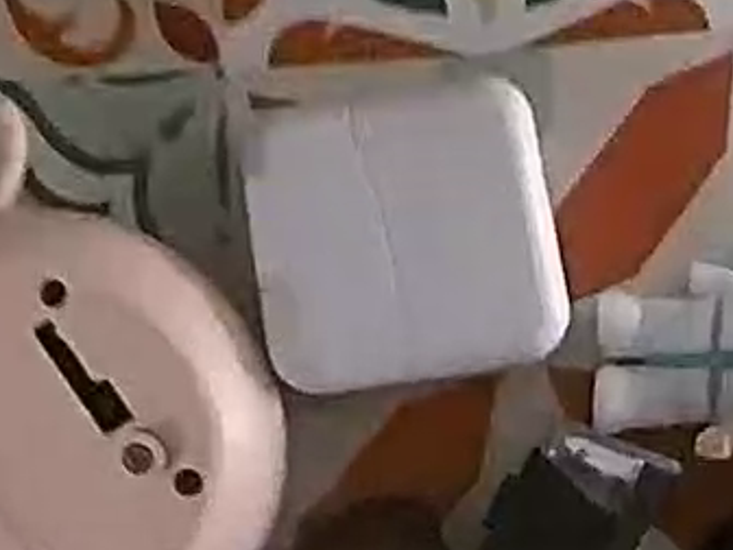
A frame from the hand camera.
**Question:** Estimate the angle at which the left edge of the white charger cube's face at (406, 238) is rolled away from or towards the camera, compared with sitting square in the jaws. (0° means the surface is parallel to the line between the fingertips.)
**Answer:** Away by 2 deg

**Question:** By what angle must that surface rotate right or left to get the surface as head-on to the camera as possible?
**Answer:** Turn it right by 1 deg

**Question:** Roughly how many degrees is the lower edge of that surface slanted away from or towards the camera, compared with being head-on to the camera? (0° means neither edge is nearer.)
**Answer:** Towards by 4 deg

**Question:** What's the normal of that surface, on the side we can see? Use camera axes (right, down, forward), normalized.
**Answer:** x=-0.05, y=-0.04, z=-1.00

